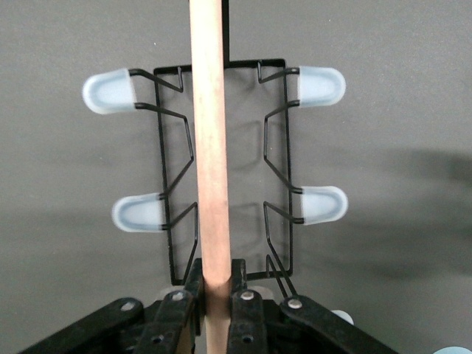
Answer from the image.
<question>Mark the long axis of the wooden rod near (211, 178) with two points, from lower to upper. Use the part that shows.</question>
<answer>(221, 353) and (202, 0)</answer>
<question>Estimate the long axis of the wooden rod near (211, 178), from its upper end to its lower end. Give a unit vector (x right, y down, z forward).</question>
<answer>[0.04, 0.98, 0.18]</answer>
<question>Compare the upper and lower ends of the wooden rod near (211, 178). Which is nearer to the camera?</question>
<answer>the upper end</answer>
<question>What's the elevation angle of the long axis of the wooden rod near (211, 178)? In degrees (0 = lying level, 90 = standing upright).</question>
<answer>3°</answer>
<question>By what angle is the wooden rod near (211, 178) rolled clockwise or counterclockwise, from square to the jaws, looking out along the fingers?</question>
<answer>1° counterclockwise</answer>
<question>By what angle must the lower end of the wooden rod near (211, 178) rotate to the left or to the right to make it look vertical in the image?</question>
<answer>turn it 3° to the left</answer>
